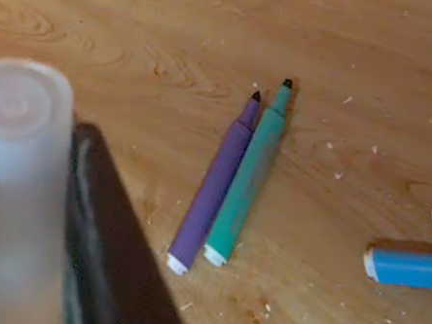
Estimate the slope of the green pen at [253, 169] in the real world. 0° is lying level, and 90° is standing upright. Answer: 2°
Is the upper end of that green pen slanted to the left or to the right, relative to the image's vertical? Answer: right
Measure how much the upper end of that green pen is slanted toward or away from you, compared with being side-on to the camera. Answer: 13° away
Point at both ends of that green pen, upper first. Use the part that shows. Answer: [292, 81] and [212, 264]
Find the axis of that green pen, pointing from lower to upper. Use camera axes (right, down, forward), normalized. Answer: [0.50, -0.84, 0.20]
